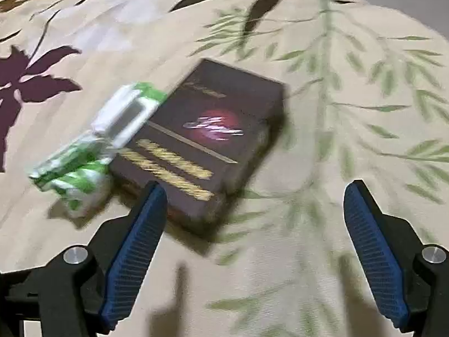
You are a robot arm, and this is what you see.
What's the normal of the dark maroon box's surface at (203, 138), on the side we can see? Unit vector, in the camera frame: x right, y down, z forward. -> x=-0.10, y=-0.52, z=-0.84
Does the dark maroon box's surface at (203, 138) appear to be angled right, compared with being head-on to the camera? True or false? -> False
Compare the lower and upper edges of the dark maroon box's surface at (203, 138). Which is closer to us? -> The lower edge
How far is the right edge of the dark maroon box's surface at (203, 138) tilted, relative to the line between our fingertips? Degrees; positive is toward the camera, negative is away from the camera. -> 2
